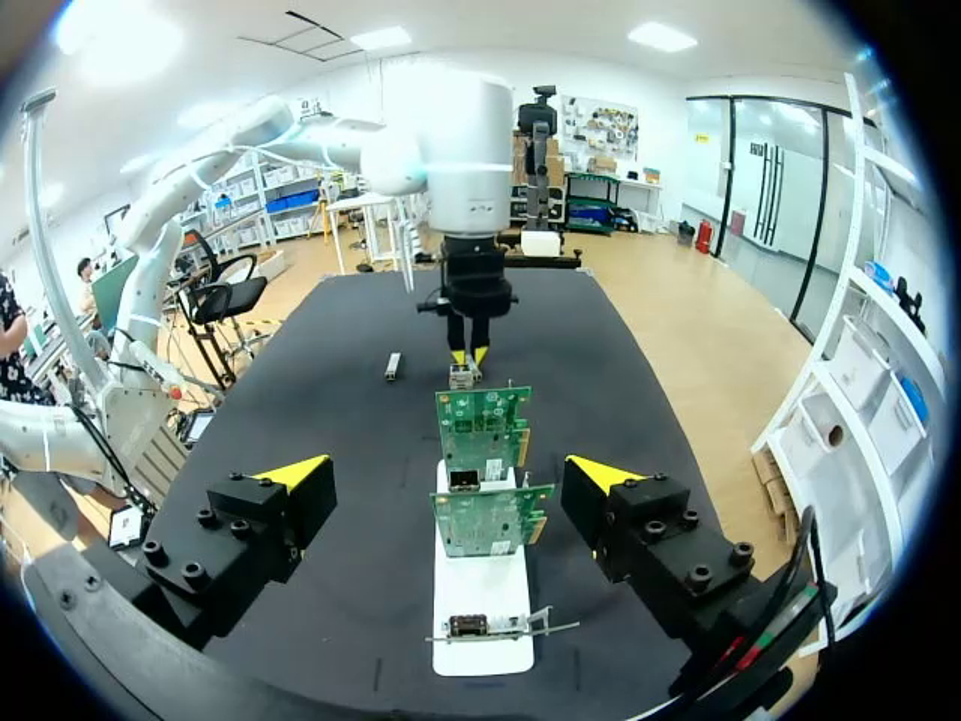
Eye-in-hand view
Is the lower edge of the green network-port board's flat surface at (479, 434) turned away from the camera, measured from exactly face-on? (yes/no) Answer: yes
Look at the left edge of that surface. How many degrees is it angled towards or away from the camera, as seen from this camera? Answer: 5° towards
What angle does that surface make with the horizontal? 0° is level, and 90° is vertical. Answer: 88°
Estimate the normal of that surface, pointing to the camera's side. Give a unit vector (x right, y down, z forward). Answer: [0.06, 0.60, -0.79]
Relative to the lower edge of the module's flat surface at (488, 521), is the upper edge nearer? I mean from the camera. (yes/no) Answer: yes
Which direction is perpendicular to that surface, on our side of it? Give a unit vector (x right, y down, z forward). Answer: [0.06, 0.61, -0.79]
